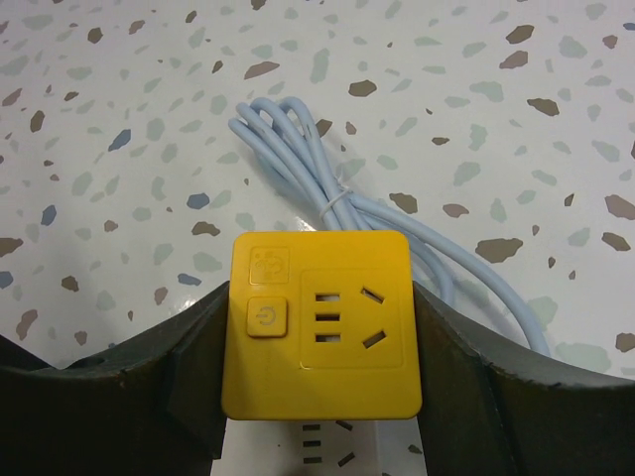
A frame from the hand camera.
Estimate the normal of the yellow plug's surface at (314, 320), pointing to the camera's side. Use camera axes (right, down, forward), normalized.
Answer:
x=-0.07, y=-0.31, z=-0.95
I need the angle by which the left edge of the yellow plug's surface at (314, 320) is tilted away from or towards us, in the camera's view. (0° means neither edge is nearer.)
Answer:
away by 5°
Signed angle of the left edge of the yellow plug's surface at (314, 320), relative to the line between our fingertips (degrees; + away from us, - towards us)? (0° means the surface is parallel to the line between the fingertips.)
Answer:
3
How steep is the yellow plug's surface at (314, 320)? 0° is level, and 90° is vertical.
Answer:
7°
